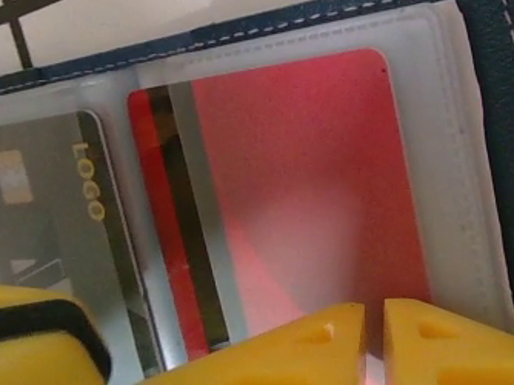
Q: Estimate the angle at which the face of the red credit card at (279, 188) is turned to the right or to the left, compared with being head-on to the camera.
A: To the left by 33 degrees.
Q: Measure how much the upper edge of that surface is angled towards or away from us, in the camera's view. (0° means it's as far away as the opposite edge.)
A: Towards us by 20 degrees.
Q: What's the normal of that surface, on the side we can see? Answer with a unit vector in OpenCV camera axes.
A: [-0.55, 0.29, -0.78]
